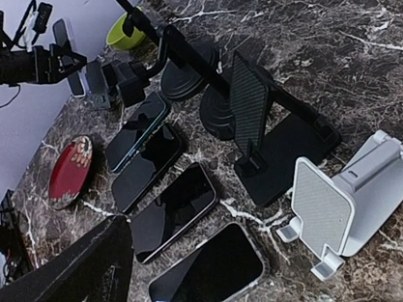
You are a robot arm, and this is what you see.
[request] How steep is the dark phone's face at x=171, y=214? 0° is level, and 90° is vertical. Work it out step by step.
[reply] Normal (right, down, forward): [-0.62, -0.40, -0.67]
Up: [-0.61, -0.42, -0.67]
Result: 1 deg
